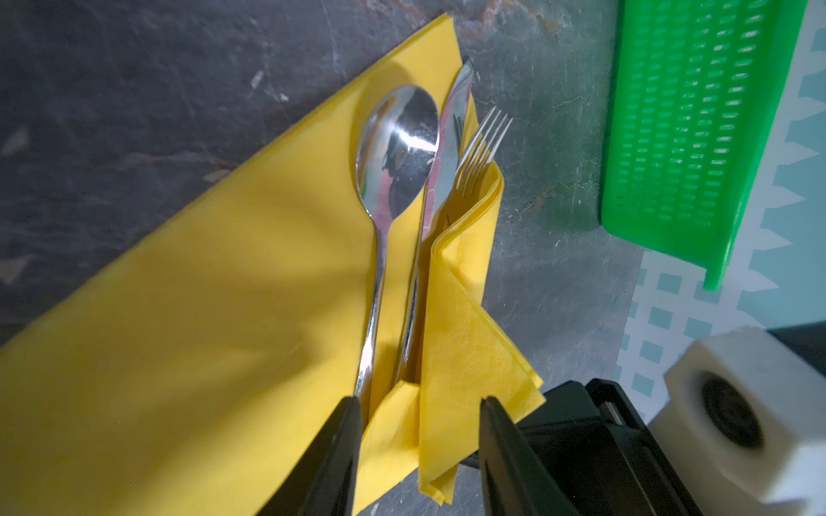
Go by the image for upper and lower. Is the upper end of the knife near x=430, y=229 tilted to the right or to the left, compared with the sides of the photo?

right

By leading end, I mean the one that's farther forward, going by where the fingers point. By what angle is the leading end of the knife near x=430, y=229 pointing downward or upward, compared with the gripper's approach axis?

68° up

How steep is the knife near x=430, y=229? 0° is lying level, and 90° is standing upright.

2°

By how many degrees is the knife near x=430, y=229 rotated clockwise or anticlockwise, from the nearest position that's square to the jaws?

13° clockwise

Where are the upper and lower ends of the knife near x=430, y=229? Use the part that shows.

x=465, y=58 and x=398, y=387

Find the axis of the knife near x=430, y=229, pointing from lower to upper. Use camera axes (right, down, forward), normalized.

[0.21, -0.97, -0.10]

